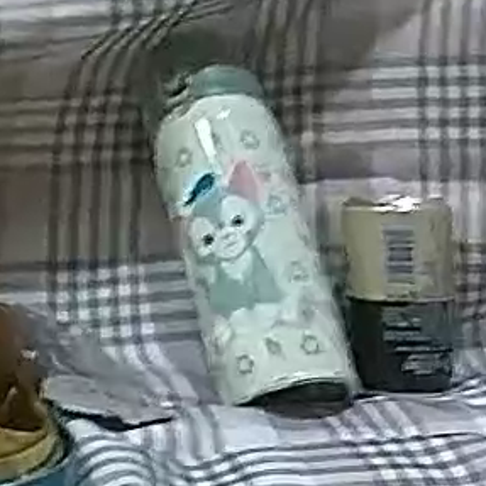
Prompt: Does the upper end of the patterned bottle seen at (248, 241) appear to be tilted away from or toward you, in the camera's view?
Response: away

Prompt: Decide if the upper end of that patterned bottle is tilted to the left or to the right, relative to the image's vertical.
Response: left

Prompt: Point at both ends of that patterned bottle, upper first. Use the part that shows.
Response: (198, 70) and (291, 414)

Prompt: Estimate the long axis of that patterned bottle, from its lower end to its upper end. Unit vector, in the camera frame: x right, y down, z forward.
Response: [-0.22, -0.88, 0.41]

